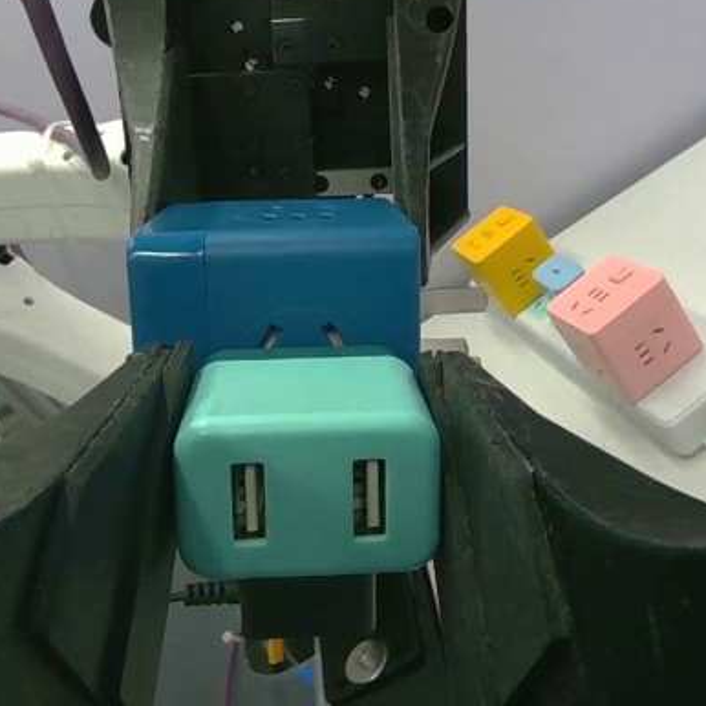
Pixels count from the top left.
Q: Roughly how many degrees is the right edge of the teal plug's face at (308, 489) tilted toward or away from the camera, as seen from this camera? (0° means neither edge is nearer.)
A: Away by 1 degree.
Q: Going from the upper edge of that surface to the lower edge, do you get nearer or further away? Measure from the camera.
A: Further away.
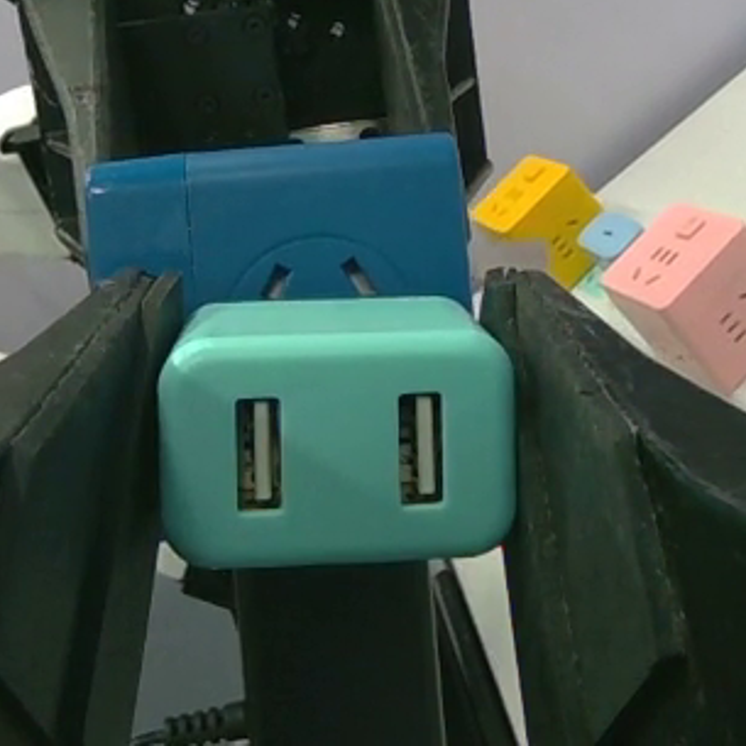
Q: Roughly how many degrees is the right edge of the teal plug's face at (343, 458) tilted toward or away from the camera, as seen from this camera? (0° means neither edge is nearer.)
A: Toward by 2 degrees.
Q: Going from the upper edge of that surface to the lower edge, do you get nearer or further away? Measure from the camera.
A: Further away.
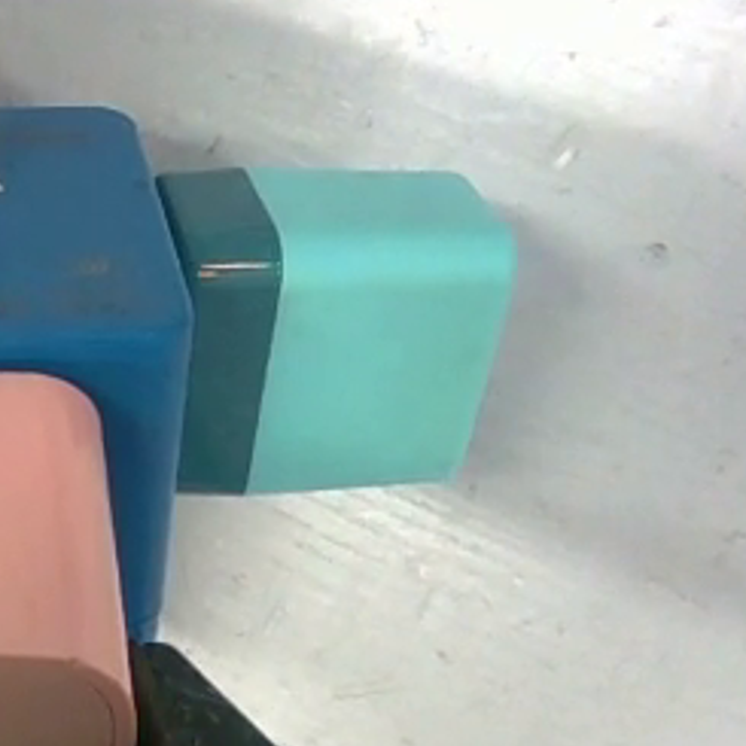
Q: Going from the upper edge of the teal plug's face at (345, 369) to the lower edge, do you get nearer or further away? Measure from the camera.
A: Further away.
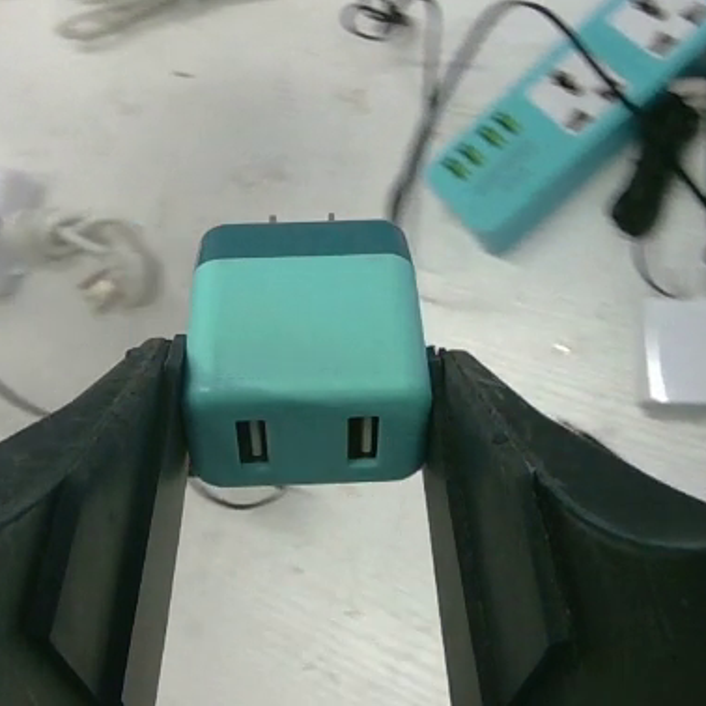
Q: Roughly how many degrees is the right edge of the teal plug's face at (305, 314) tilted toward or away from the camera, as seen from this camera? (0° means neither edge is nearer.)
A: Toward by 3 degrees.
